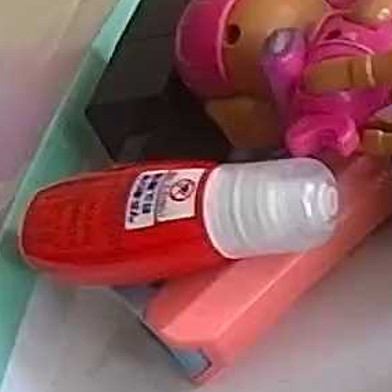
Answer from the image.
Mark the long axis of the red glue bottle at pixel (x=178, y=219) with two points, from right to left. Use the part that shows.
(x=338, y=200) and (x=19, y=242)
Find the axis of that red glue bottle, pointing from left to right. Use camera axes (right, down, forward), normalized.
x=0.88, y=-0.11, z=-0.46
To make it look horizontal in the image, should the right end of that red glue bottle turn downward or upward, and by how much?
turn it 8 degrees down
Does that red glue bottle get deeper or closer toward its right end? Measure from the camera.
closer
